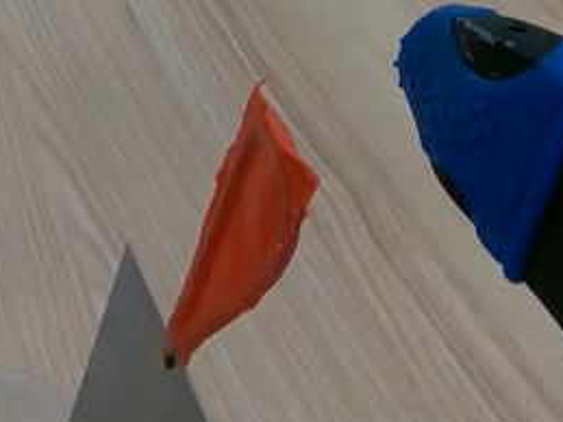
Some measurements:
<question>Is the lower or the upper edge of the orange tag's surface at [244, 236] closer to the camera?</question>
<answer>upper</answer>
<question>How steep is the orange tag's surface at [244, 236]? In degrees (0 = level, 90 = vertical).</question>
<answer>61°</answer>
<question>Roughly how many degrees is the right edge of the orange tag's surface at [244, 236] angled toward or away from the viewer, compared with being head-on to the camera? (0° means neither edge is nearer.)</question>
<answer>55° toward</answer>
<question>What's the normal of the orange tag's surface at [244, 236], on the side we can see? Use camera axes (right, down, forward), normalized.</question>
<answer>(-0.78, 0.14, -0.61)</answer>
